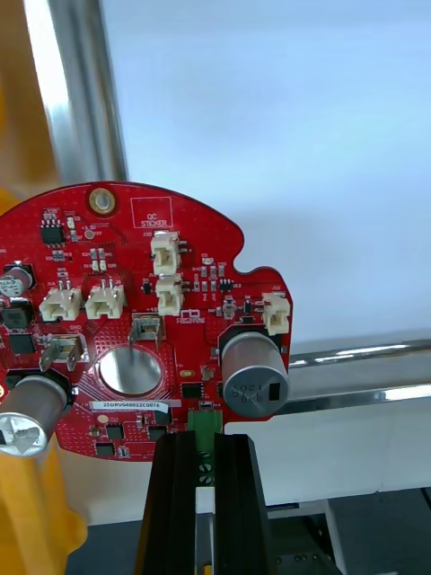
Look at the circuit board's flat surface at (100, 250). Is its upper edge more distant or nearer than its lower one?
nearer
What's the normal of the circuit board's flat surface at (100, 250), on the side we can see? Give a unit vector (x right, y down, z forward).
[0.03, 0.39, -0.92]
